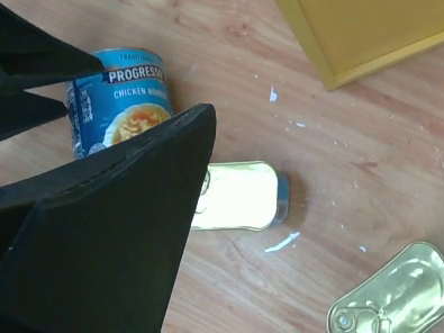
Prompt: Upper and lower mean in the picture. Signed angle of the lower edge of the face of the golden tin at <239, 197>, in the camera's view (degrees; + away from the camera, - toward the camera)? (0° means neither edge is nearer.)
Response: -3

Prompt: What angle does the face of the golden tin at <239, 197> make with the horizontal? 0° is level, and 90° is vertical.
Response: 1 degree

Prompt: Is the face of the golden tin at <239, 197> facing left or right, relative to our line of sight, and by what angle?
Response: 21 degrees left

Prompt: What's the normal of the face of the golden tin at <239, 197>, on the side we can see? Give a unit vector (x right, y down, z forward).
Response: x=-0.39, y=-0.12, z=-0.91

